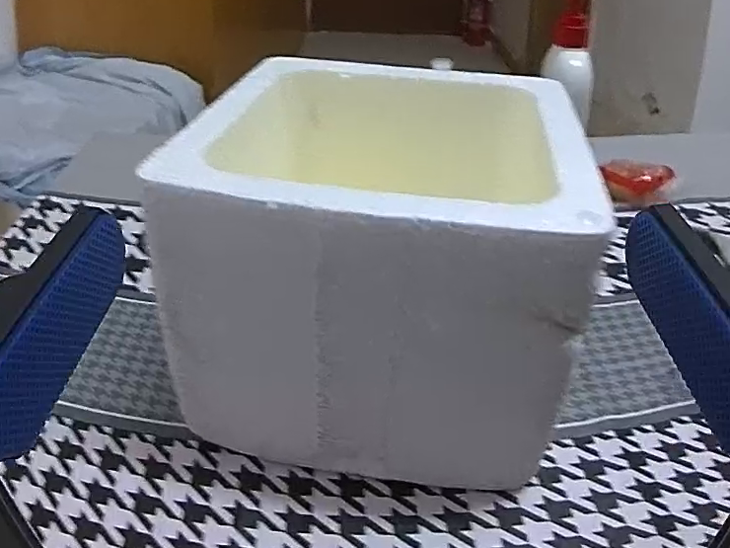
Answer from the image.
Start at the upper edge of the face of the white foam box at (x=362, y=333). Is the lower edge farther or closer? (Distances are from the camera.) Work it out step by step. Normal (right, down, forward): [-0.16, 0.59, -0.79]
Result: farther
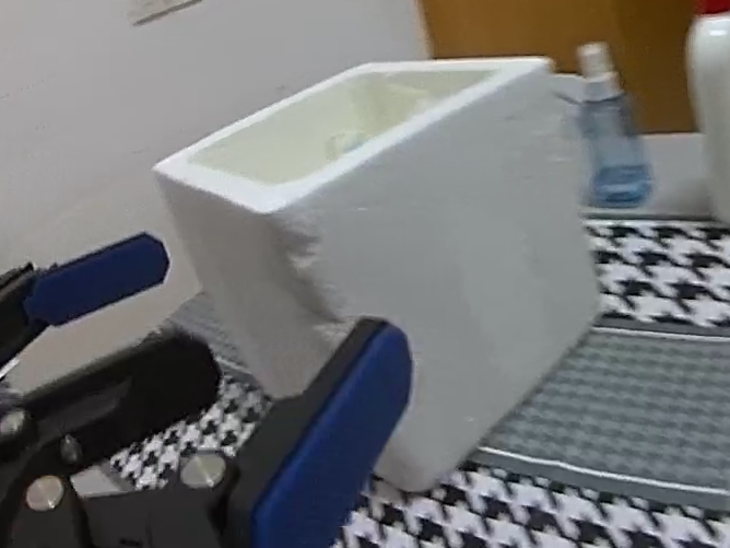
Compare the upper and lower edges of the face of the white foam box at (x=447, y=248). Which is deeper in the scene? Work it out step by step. Normal (right, down, forward): [0.56, 0.19, -0.81]
Result: lower
